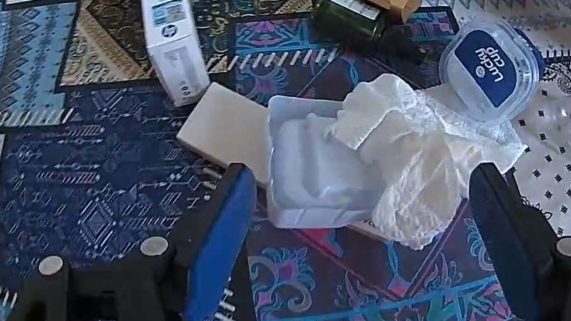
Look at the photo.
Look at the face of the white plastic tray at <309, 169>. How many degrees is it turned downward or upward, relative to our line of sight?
16° up.
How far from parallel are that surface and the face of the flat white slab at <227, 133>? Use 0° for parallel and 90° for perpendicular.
5°.
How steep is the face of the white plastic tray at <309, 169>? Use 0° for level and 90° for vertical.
5°.
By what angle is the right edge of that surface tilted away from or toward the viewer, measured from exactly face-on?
3° toward.
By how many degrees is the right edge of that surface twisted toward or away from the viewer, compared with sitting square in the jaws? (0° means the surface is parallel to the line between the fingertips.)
3° away.
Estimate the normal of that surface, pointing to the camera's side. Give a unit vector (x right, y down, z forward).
(-0.11, -0.29, -0.95)
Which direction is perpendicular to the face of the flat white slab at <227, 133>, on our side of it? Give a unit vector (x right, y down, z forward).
(-0.04, -0.33, -0.94)
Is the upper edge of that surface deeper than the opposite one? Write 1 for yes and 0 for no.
1
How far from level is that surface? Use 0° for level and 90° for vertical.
1°.
